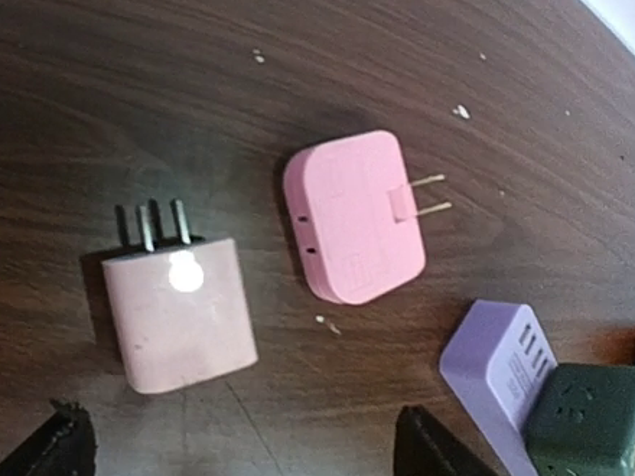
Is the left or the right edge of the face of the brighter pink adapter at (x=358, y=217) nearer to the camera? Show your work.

Normal (right, down, forward): x=0.57, y=-0.02, z=-0.82
Result: left

